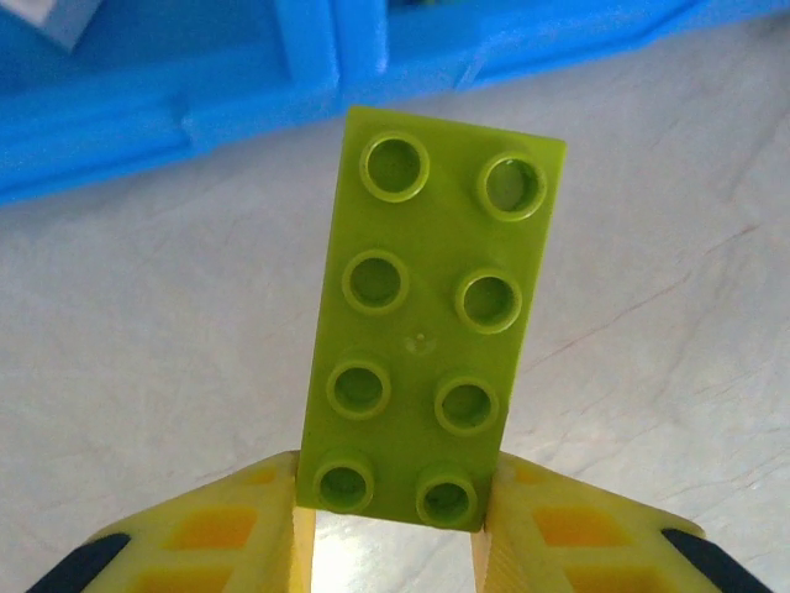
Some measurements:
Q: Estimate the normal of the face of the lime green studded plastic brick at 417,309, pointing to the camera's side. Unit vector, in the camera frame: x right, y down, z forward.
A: (0.02, 0.16, -0.99)
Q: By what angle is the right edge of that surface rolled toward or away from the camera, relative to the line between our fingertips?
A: 0°
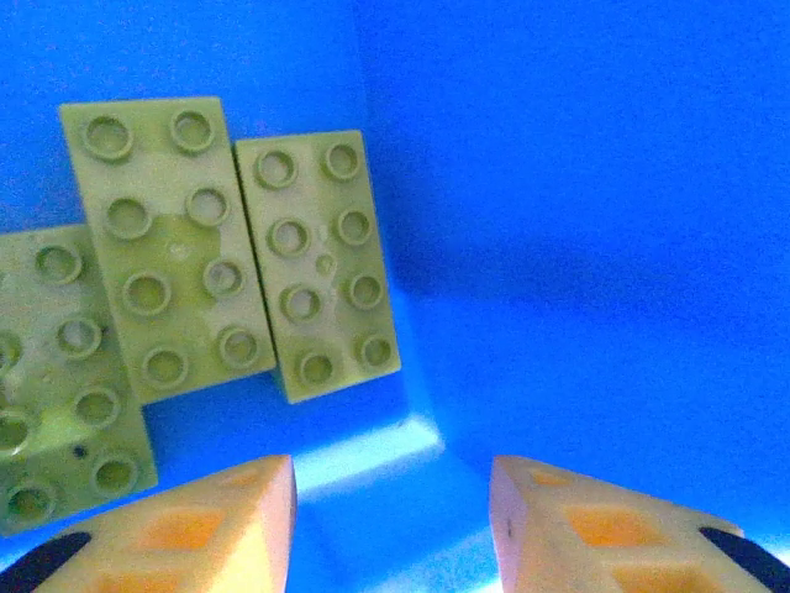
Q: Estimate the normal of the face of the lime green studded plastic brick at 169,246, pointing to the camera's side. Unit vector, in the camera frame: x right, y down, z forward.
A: (0.42, 0.07, -0.90)
